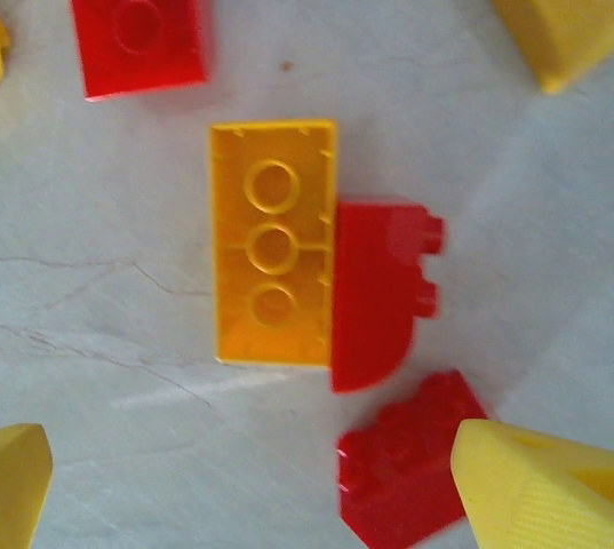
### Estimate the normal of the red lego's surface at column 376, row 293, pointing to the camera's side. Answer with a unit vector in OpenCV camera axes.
(-0.03, 0.22, -0.97)

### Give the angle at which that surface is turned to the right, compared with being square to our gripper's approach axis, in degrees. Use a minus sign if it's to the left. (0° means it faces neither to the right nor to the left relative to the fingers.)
-9

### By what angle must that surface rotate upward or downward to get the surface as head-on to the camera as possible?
Turn it up by 15 deg

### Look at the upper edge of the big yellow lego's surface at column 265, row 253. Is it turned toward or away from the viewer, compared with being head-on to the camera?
Toward

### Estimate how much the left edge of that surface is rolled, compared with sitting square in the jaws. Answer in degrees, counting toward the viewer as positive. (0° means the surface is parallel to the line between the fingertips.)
-8

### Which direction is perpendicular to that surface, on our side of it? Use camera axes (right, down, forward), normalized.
(-0.02, 0.23, -0.97)

